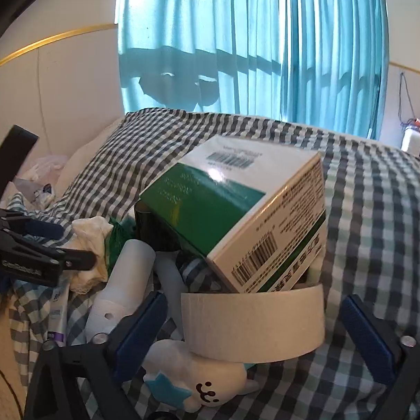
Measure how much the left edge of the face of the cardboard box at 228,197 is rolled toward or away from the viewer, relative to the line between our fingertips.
Away by 17 deg

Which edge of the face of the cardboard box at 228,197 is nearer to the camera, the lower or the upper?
Lower

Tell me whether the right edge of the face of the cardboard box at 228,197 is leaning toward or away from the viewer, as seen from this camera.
Toward

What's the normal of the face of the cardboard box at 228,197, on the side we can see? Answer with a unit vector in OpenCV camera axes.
(-0.44, -0.62, -0.65)

